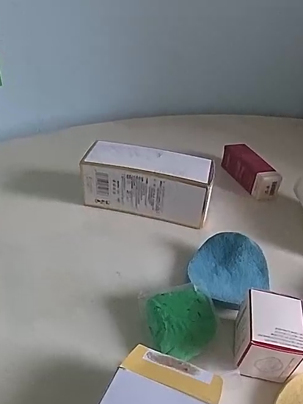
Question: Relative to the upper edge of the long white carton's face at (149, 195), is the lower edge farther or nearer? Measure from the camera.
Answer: farther

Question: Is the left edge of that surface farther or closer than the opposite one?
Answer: farther

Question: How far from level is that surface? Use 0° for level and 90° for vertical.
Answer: 88°

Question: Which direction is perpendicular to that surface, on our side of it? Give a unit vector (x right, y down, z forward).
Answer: x=-0.21, y=0.54, z=-0.81

